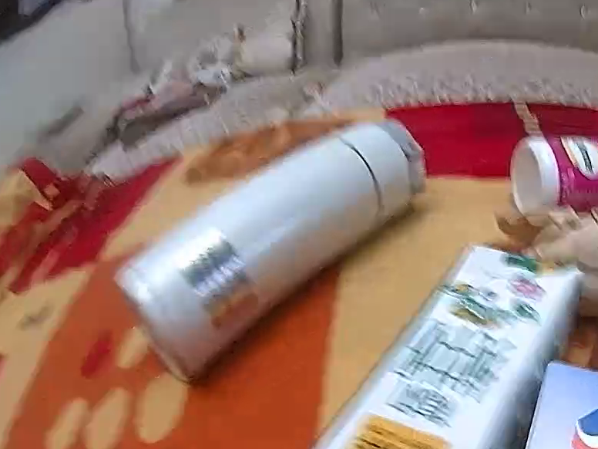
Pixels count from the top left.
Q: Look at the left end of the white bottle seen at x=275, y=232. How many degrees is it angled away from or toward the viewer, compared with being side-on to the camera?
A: 26° toward the viewer
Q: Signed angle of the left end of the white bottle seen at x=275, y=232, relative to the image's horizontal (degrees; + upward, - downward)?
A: -38
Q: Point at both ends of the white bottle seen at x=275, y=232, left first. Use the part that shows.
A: x=152, y=348 and x=415, y=139
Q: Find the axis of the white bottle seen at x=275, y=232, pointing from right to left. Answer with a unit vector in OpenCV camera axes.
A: [-0.73, 0.53, -0.44]
